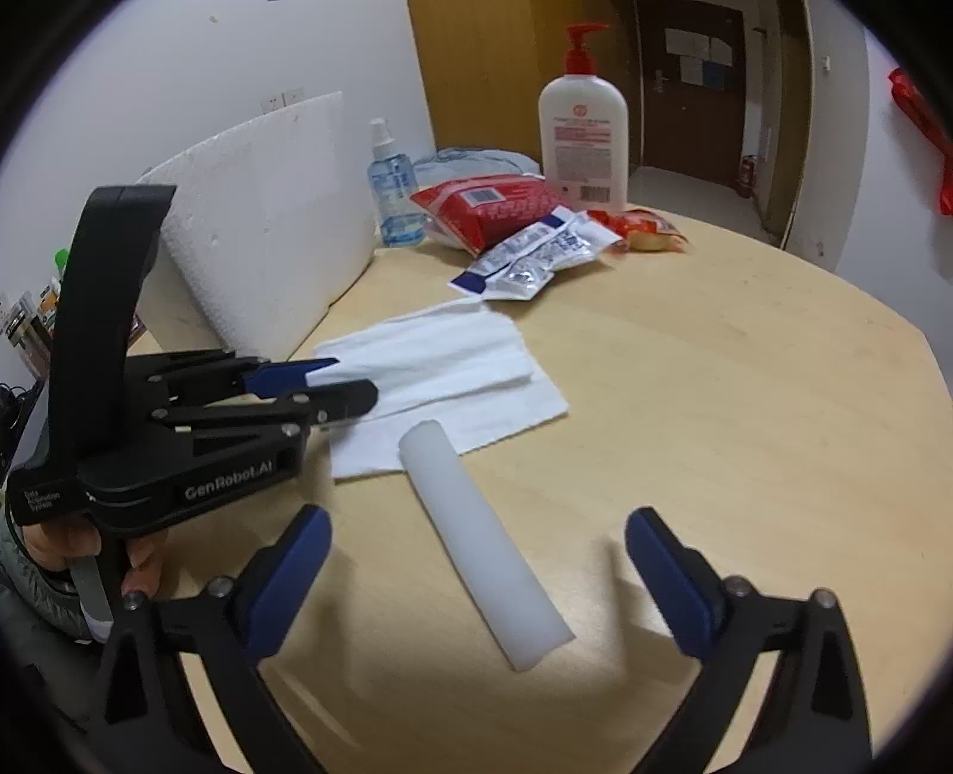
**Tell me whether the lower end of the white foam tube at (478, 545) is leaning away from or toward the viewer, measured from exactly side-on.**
toward the viewer

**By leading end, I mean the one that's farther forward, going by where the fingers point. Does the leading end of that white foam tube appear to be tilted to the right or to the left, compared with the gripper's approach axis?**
to the left

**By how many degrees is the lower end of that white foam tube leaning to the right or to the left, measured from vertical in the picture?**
to the right by 29°

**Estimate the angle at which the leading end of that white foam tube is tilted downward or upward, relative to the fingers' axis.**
upward by 32°

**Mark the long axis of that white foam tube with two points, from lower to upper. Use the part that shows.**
(546, 659) and (415, 426)

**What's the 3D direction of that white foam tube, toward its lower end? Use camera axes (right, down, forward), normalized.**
[0.45, 0.62, -0.65]

